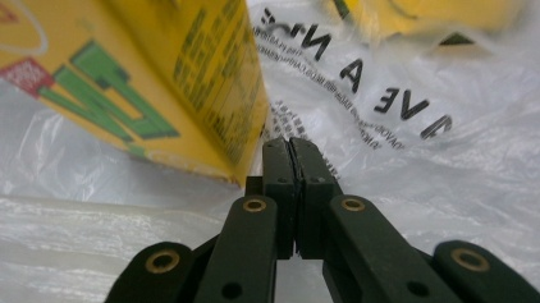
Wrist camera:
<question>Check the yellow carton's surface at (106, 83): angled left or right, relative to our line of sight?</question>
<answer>left</answer>
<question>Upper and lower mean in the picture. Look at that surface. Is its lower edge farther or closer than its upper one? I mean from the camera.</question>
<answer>farther</answer>
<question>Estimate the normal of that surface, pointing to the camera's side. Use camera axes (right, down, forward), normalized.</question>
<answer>x=-0.27, y=0.88, z=-0.38</answer>
